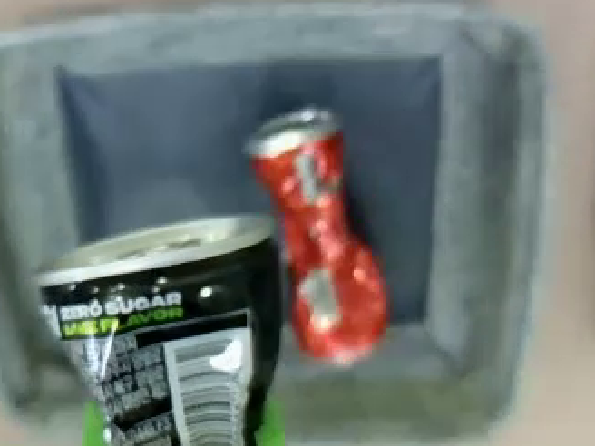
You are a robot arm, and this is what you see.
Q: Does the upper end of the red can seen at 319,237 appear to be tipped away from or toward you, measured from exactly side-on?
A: Toward
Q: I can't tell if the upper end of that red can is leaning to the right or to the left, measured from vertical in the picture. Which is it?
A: Left
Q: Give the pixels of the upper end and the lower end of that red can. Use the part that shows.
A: 283,114 and 352,361
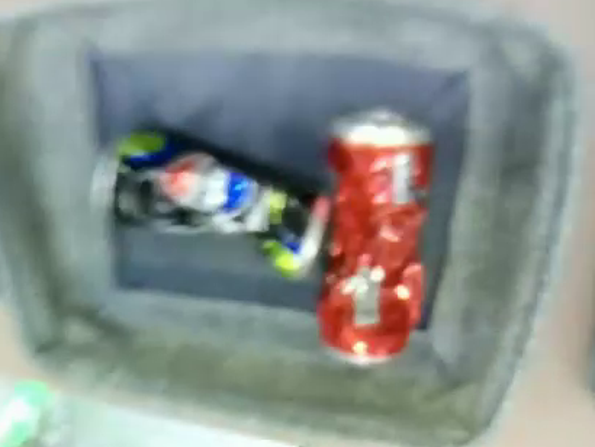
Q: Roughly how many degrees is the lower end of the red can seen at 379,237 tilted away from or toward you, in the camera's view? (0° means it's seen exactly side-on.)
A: Away by 23°
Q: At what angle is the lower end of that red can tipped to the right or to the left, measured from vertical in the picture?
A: Left by 5°
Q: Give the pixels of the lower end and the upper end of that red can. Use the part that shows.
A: 363,364 and 385,110
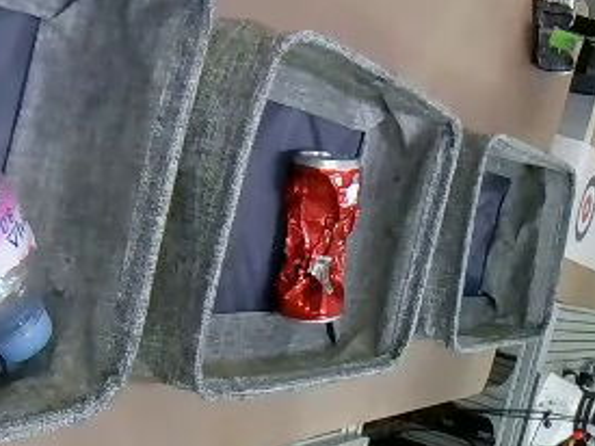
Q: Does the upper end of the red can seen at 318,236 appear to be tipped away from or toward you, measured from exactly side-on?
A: Toward
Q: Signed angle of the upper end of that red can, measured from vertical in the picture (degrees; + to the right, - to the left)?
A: 7
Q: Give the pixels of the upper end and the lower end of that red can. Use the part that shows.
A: 329,153 and 309,320
